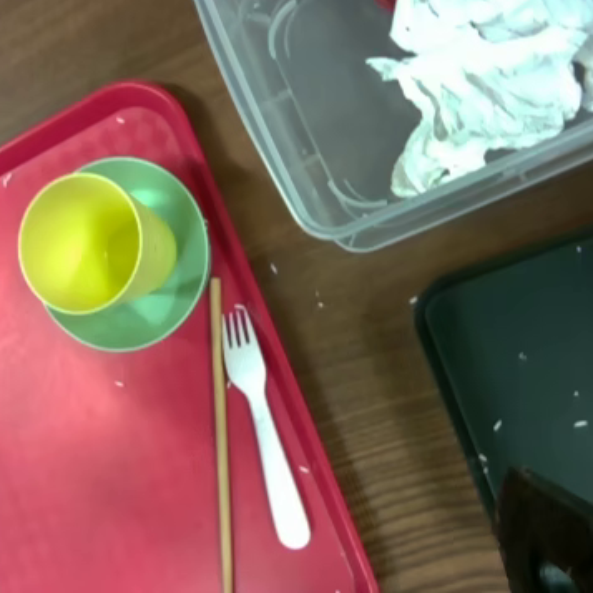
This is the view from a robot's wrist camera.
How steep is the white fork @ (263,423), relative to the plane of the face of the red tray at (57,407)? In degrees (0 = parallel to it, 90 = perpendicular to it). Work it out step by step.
Ends: upper (230,310); lower (299,548)
Axis, lower to upper (right, down, forward): (-0.28, -0.96, -0.01)
Other normal: (-0.14, 0.03, -0.99)
Result: 2°
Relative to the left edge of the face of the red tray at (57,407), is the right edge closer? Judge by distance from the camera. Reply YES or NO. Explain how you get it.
Normal (right, down, forward): (-0.14, 0.03, -0.99)
Result: YES
